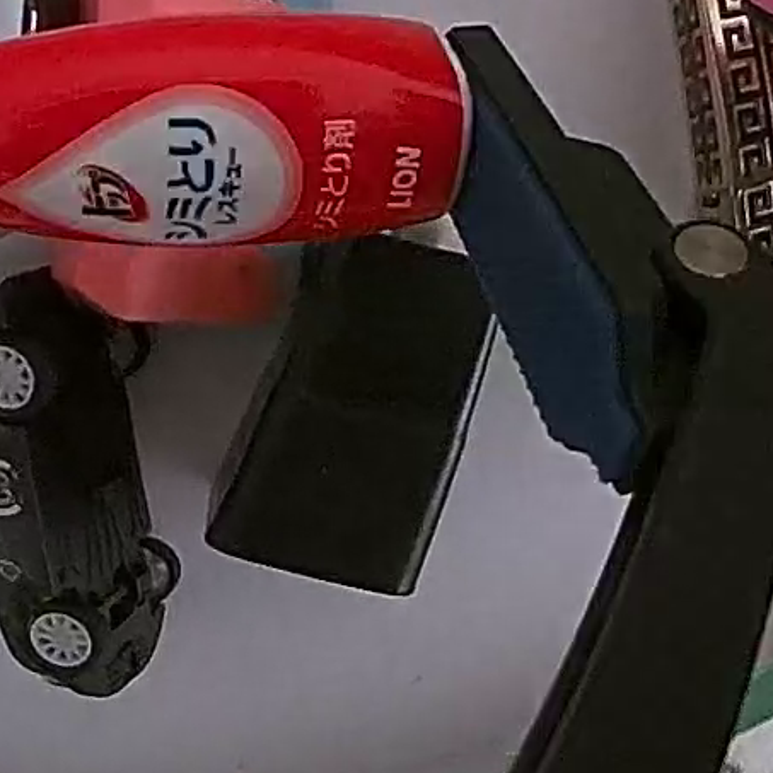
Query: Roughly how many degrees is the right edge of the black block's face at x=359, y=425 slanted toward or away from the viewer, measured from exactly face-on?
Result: Away by 7°
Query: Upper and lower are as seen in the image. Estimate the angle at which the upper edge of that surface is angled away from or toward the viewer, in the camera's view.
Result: Toward by 7°
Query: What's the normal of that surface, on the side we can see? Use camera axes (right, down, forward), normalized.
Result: (0.15, 0.09, -0.98)
